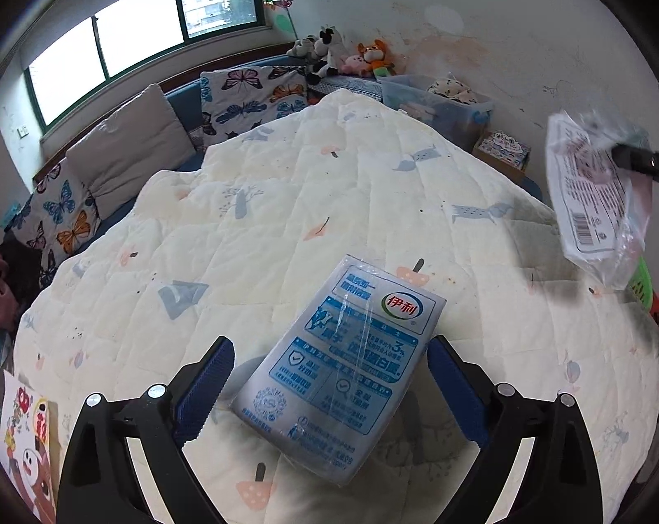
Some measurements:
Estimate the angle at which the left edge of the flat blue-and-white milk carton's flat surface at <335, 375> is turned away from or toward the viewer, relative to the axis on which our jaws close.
Away from the viewer by 4°
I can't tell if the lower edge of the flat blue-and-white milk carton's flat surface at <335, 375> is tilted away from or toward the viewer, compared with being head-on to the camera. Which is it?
Toward the viewer
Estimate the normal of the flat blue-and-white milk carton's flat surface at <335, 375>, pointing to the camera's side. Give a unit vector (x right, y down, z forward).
(-0.05, -0.61, -0.79)
